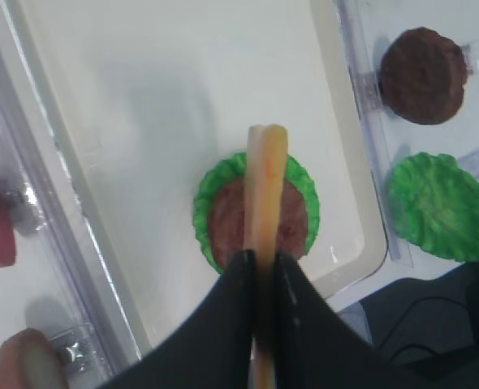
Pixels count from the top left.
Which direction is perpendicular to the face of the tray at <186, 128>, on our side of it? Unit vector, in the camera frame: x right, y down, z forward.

x=0.33, y=0.14, z=-0.93

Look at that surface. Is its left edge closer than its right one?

yes

